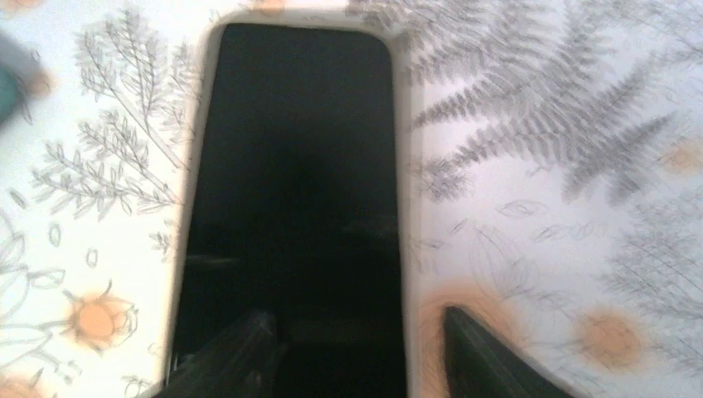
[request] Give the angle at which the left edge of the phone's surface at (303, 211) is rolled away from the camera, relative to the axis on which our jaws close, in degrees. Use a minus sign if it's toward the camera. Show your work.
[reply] Normal (right, down, forward): [0.04, -0.18, -0.98]
Line between the fingertips: [1.00, -0.01, -0.04]
Result: -5
